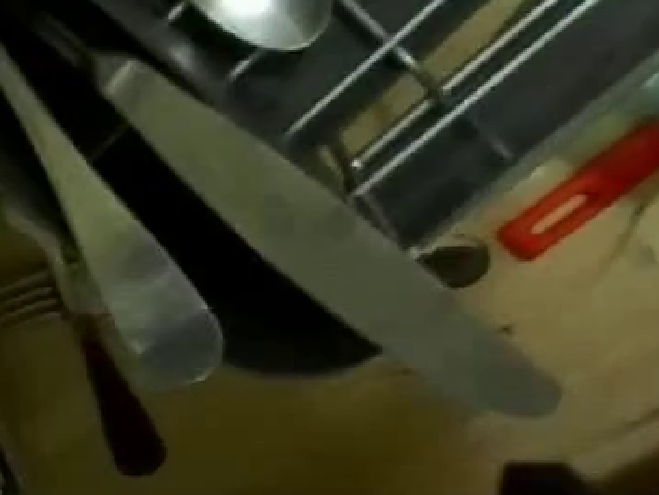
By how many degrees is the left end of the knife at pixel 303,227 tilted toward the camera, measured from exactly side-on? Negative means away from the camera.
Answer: -13
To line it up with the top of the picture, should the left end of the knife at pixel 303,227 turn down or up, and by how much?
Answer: Turn it 39° down
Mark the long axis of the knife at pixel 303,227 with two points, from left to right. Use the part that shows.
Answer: 82,49 and 542,420
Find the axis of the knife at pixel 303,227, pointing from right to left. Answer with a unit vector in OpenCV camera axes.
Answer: (-0.74, -0.64, 0.20)
